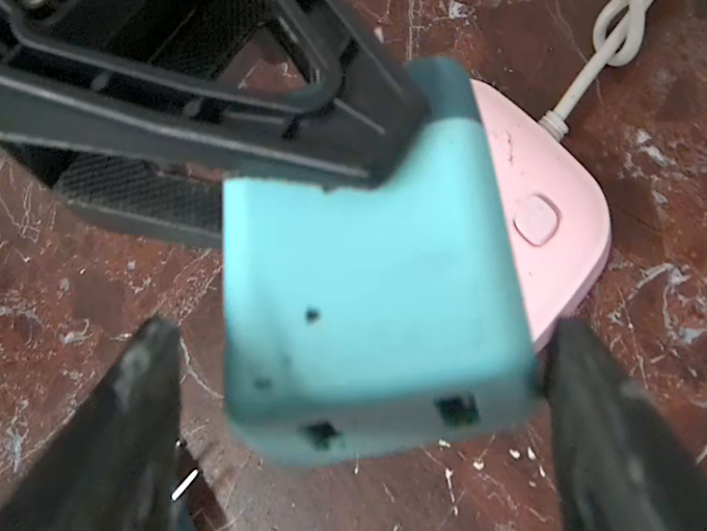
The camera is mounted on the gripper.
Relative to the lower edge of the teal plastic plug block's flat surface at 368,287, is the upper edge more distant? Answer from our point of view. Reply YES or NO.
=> YES
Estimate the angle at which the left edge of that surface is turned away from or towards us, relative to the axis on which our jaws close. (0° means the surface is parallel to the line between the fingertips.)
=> 12 degrees away
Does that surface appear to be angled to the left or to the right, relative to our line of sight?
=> left
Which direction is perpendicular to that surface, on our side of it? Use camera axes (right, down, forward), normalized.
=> (-0.20, -0.28, -0.94)
